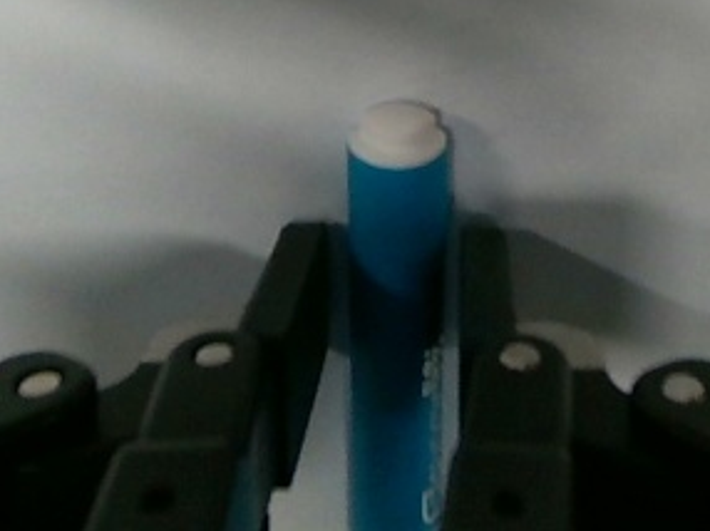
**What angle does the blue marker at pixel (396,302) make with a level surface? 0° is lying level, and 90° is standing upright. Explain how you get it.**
Ends: upper (399,102); lower (391,530)
Axis, lower to upper (right, down, forward): (-0.01, -0.87, -0.49)
Up: (-0.05, 0.49, -0.87)
Result: 0 degrees

